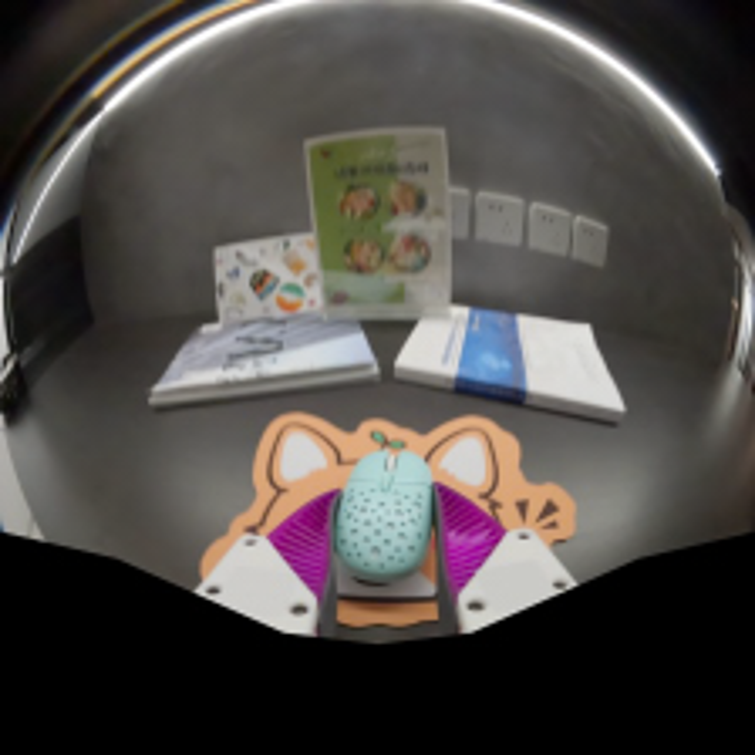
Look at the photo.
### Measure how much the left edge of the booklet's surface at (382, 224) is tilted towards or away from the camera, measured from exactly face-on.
away by 6 degrees

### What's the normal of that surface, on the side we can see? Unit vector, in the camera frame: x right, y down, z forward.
x=-0.12, y=0.54, z=-0.83

